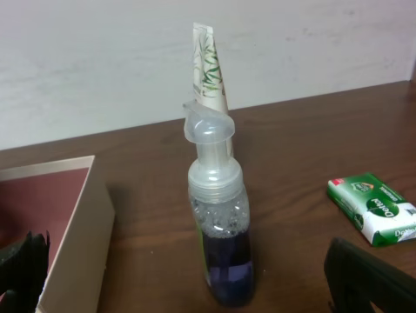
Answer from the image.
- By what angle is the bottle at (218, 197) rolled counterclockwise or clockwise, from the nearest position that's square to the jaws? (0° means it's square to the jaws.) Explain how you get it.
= Ends: upper (204, 99); lower (234, 306)
Axis, lower to upper (right, down, forward): (-0.14, -0.94, -0.32)
Fingers: (-0.06, -0.42, 0.91)
Result: 10° counterclockwise
